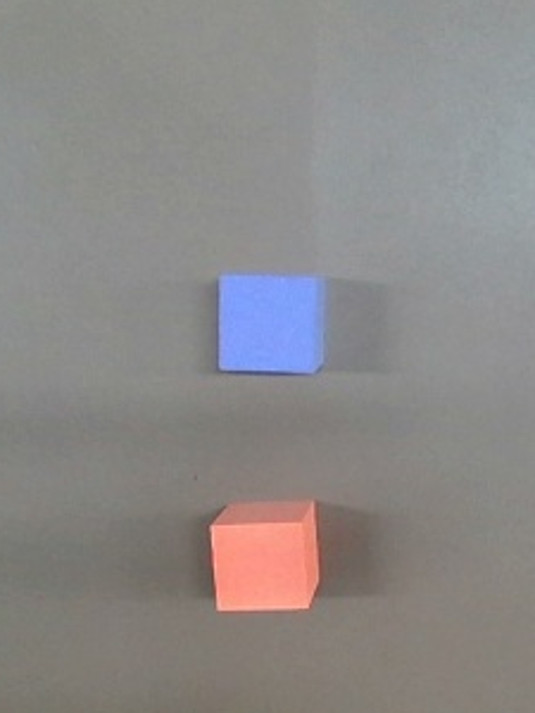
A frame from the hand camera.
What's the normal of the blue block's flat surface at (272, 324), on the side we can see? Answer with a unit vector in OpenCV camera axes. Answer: x=-0.19, y=0.10, z=-0.98
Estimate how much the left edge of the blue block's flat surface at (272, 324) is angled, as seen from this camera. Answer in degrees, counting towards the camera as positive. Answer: -11
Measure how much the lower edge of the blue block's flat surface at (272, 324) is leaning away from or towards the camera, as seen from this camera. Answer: Away from the camera by 4 degrees.
